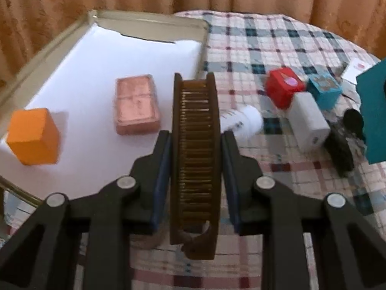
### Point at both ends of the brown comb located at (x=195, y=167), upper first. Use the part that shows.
(x=194, y=73) and (x=197, y=260)

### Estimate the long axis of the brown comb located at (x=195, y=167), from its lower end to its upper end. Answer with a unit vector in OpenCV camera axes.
x=-0.01, y=-0.95, z=0.30

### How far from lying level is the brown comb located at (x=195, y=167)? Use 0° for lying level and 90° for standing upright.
16 degrees.

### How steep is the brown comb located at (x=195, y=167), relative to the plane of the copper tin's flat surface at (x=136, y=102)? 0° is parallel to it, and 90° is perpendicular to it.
17 degrees.

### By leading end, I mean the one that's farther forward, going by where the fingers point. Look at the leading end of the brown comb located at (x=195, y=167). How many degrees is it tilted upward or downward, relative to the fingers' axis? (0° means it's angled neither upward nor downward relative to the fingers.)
41 degrees upward.

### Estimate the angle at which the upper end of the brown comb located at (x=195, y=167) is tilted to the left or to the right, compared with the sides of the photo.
1 degree to the left.

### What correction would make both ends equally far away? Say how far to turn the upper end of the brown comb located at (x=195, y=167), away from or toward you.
Turn it 14 degrees toward me.

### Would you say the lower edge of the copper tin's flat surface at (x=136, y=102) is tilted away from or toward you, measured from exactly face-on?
Toward me.

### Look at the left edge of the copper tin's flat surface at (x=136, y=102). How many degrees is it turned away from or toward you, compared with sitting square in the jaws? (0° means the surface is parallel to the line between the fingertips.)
1 degree toward me.

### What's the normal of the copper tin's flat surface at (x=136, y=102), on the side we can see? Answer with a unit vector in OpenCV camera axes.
x=0.02, y=-0.57, z=-0.82

